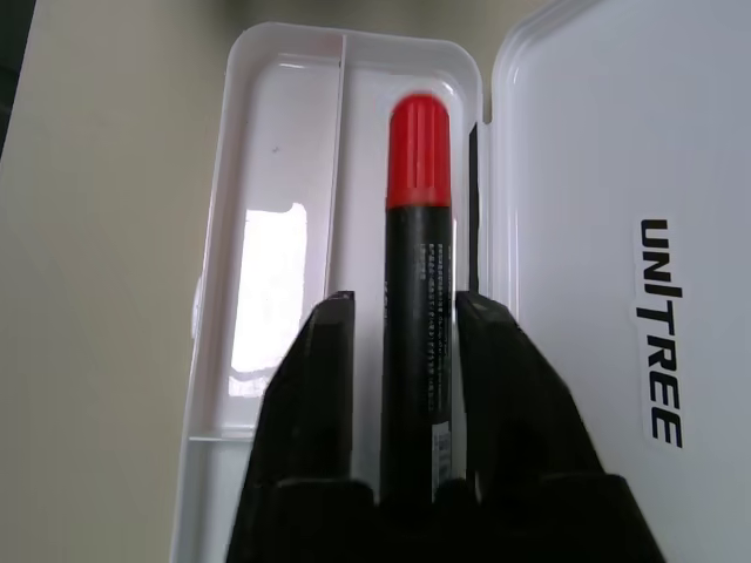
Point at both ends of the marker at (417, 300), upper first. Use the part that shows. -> (416, 94) and (417, 514)
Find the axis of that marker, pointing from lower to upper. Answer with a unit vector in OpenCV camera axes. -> (0.00, -1.00, 0.07)
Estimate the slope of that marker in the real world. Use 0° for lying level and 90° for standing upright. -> 7°.
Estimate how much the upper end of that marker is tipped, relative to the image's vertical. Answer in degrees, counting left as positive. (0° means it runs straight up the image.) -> 0
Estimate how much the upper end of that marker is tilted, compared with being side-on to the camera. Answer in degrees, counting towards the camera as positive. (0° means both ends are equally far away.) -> -2
